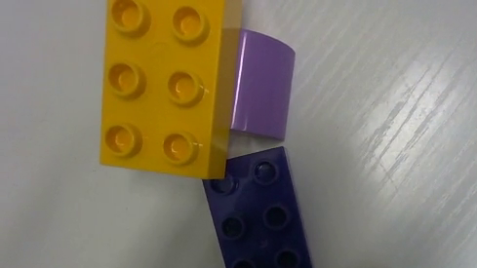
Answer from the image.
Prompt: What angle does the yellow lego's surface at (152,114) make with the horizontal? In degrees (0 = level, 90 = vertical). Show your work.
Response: Normal (right, down, forward): (-0.22, -0.09, -0.97)
Up: (-0.21, -0.10, -0.97)
Result: 1°

